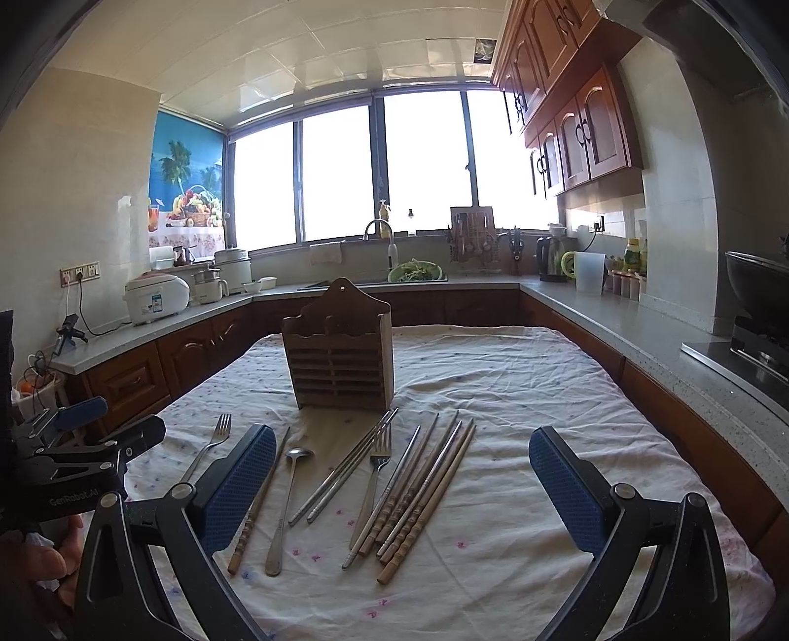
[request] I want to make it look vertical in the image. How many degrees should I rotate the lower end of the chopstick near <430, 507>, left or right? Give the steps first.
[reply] Ends: lower <380, 583>; upper <475, 425>
Result: turn it right by 31°
